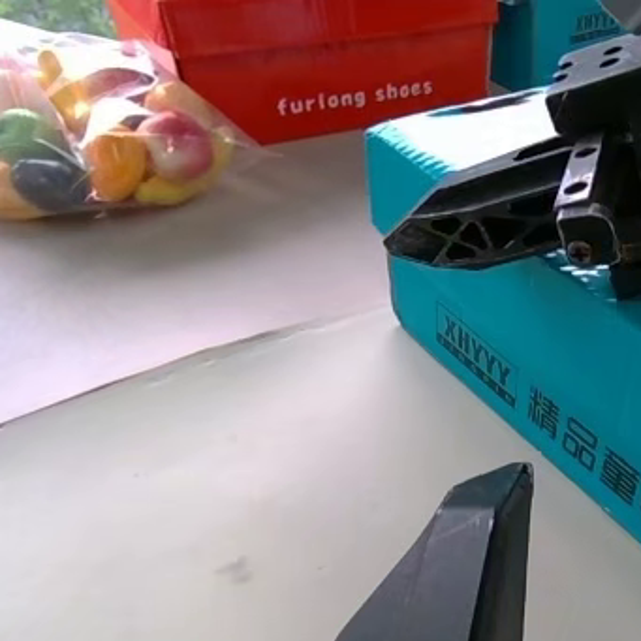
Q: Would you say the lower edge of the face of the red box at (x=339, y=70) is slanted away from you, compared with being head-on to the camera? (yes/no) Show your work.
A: Normal (right, down, forward): (0.37, 0.55, -0.75)
Result: yes
